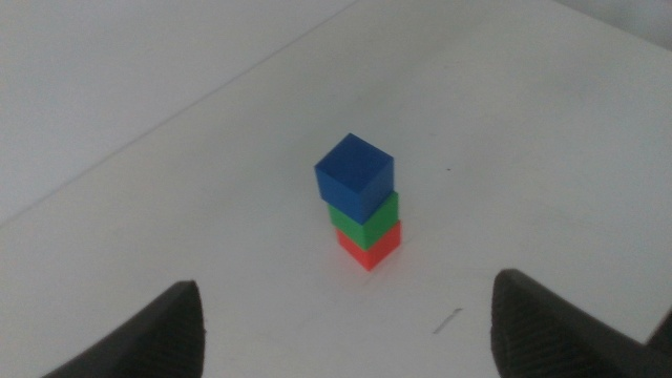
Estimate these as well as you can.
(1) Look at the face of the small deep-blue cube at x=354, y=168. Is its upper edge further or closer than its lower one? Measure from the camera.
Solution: Further
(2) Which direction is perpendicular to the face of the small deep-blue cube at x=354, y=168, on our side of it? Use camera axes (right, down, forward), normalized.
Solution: (-0.10, -0.53, -0.84)
